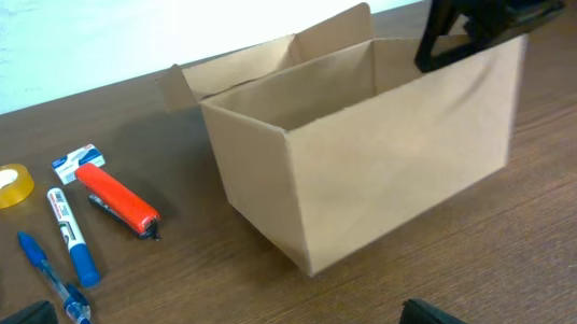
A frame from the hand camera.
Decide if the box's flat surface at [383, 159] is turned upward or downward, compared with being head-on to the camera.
downward
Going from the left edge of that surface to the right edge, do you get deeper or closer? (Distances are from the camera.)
deeper
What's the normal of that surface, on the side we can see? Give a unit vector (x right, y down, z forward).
x=0.51, y=0.23, z=-0.83
